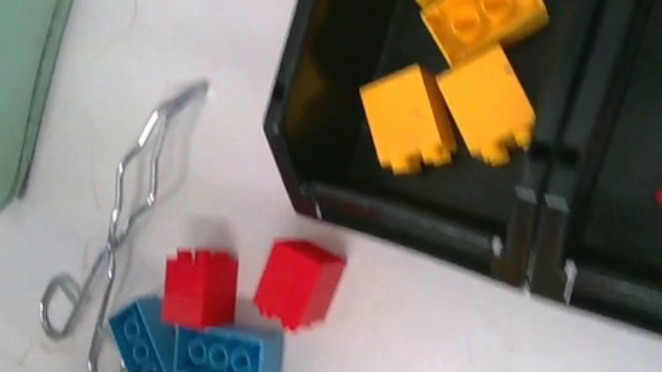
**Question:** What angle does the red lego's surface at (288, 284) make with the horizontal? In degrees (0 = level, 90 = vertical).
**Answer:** 1 degree

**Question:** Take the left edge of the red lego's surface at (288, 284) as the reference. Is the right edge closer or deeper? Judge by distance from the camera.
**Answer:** closer

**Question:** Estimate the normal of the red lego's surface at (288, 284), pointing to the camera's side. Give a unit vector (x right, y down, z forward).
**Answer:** x=-0.45, y=-0.06, z=-0.89

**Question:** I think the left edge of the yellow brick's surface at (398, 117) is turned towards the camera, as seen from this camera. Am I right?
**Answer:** nope

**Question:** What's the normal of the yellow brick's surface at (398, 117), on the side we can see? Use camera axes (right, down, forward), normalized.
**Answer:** x=-0.45, y=-0.03, z=-0.89

